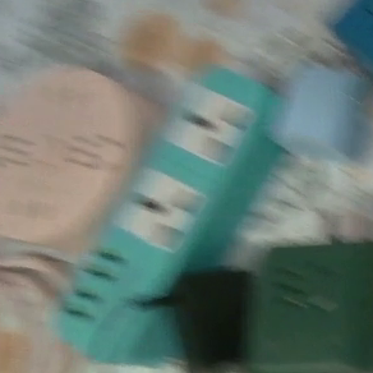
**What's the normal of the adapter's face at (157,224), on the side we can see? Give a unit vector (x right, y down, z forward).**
(-0.63, -0.30, -0.71)

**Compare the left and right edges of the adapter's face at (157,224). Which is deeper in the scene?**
the left edge

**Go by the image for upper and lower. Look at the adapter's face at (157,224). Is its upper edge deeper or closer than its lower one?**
deeper

